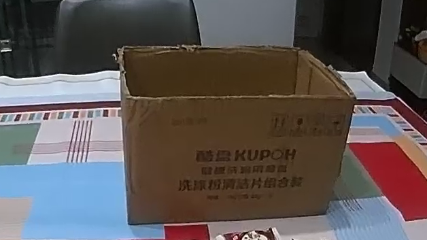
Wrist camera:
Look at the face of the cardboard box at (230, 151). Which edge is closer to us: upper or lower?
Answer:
The upper edge
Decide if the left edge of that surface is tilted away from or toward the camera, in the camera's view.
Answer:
Toward the camera
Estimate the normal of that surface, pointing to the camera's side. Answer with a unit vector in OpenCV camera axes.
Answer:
(0.19, 0.48, -0.86)
